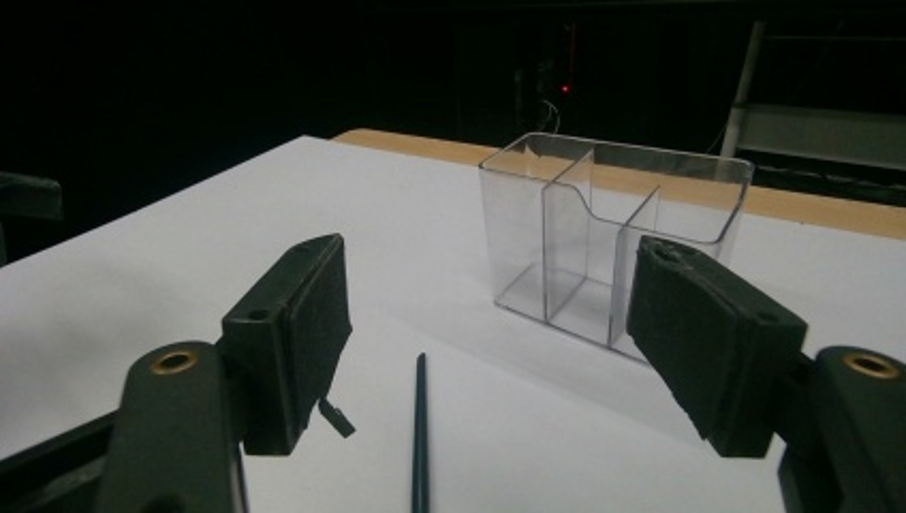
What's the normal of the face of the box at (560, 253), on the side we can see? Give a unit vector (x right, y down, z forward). [-0.64, 0.51, -0.58]
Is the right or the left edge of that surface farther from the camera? Left.
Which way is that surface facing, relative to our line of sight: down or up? Down.
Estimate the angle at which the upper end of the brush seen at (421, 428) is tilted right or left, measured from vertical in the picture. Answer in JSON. {"direction": "none", "degrees": 0}
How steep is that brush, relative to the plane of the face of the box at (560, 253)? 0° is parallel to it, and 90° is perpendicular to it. 46°.
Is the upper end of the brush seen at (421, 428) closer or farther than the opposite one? Farther.
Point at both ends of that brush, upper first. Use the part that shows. (421, 353) and (421, 512)
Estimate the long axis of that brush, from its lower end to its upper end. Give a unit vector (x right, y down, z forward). [-0.05, -0.56, 0.83]
